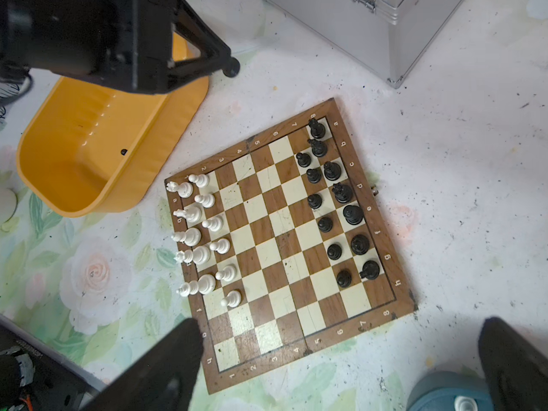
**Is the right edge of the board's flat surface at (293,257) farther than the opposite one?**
no

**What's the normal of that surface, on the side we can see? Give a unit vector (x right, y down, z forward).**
[-0.40, -0.11, -0.91]

